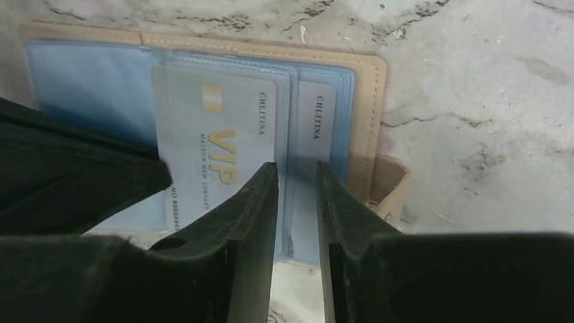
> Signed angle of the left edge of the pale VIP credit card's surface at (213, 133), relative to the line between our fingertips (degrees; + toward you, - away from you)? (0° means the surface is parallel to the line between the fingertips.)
-12
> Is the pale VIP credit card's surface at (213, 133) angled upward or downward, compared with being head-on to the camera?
down
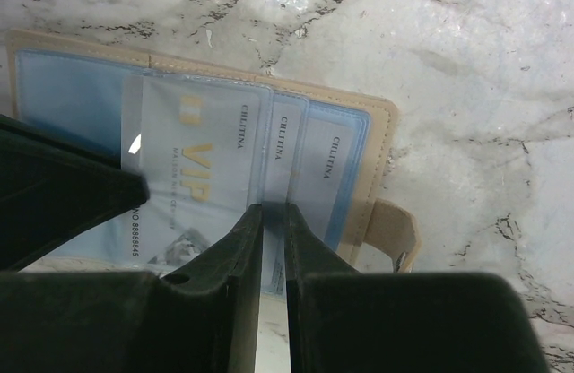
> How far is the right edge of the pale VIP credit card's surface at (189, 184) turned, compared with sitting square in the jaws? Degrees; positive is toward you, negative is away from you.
4
